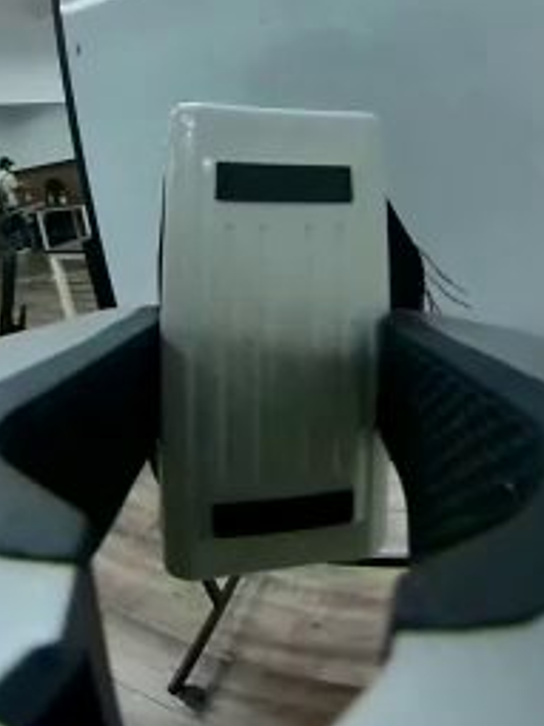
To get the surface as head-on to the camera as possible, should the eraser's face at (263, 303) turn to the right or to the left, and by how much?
turn it 10 degrees left

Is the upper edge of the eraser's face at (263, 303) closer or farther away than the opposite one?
closer

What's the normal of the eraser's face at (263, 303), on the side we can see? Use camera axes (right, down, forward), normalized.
(0.19, 0.37, -0.91)

